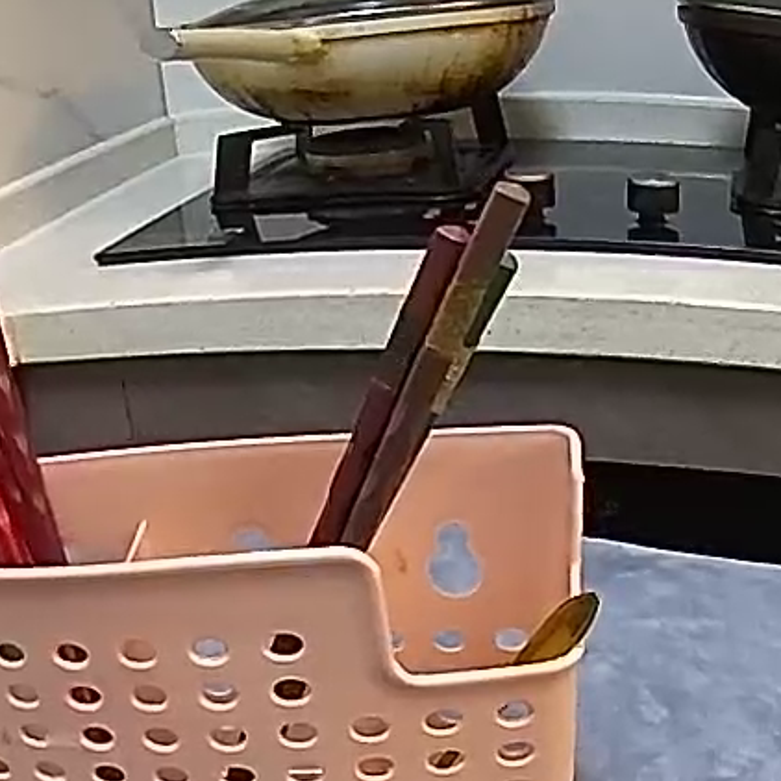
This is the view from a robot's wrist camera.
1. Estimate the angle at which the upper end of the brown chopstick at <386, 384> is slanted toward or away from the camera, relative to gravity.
Toward by 6 degrees
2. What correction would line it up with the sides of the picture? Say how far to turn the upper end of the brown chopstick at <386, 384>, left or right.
Turn it left by 23 degrees
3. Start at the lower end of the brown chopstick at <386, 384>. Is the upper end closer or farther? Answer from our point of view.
Closer
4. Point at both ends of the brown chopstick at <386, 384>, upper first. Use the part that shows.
<456, 223> and <319, 548>
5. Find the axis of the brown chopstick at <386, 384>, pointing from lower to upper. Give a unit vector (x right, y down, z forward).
(0.34, -0.84, -0.43)
